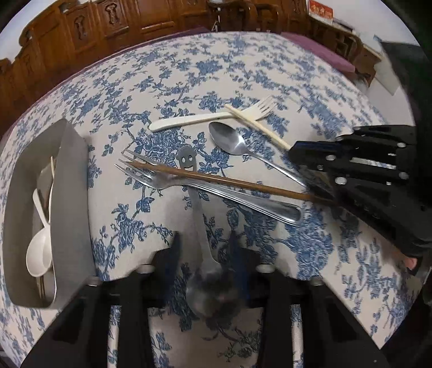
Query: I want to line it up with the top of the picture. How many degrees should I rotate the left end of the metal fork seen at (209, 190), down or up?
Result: turn it 14° down
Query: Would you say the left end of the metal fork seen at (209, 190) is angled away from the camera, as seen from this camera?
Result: yes
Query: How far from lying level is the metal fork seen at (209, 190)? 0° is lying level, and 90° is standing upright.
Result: 0°
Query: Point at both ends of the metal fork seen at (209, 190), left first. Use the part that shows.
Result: (114, 166) and (303, 215)
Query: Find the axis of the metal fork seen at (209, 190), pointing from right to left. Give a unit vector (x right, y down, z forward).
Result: x=-0.96, y=-0.24, z=0.13
